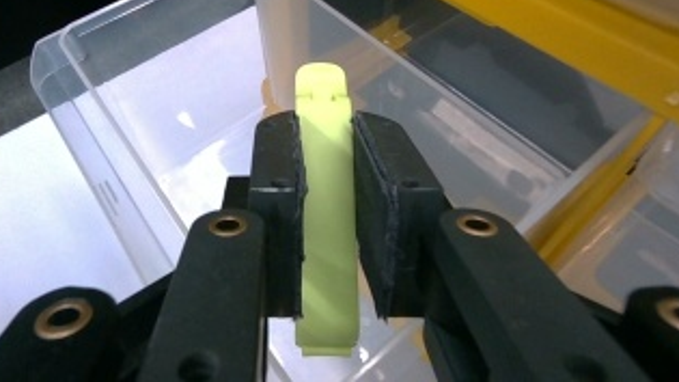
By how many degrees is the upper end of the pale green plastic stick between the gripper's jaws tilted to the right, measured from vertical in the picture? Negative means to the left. -3
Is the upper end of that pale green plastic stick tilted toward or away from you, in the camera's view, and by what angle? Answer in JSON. {"direction": "away", "degrees": 13}
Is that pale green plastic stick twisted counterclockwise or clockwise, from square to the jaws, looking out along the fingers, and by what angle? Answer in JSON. {"direction": "CCW", "degrees": 1}
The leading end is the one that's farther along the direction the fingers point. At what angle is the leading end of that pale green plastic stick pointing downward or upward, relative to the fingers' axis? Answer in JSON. {"direction": "up", "degrees": 51}
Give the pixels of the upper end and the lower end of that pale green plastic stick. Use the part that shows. 323,63 and 338,355
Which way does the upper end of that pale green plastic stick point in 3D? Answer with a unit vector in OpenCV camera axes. [-0.05, -0.97, 0.22]
